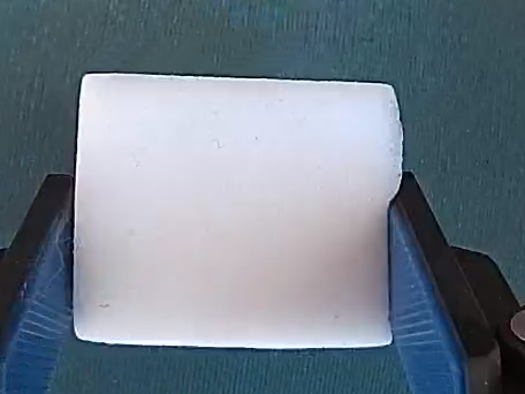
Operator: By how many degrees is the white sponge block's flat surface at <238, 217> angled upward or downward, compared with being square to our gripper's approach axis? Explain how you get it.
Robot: Normal (right, down, forward): x=0.13, y=0.03, z=-0.99
Fingers: x=-0.04, y=-0.51, z=0.86
Result: 29 deg upward
